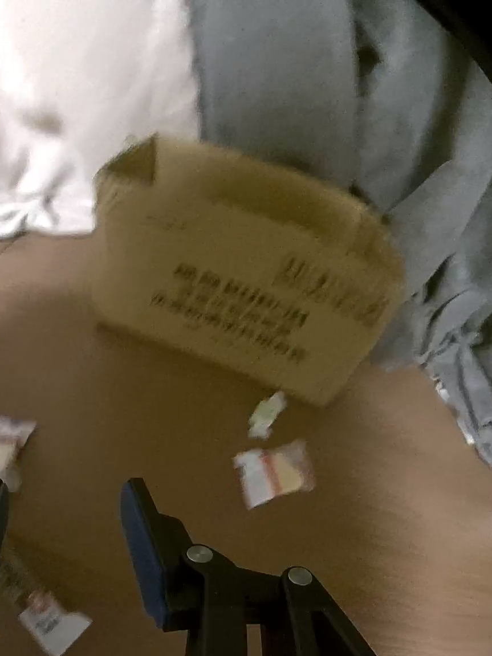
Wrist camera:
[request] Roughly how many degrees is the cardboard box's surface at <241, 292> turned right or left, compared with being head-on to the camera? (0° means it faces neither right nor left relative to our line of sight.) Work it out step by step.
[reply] Normal (right, down, forward): (-0.17, 0.64, -0.75)
Result: 11 deg left.
